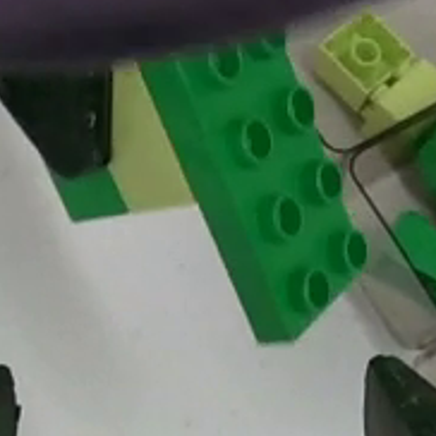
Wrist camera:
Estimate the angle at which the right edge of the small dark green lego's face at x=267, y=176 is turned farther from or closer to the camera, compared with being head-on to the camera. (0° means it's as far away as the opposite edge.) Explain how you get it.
Normal (right, down, forward): (0.65, -0.11, -0.75)
Result: farther by 44°

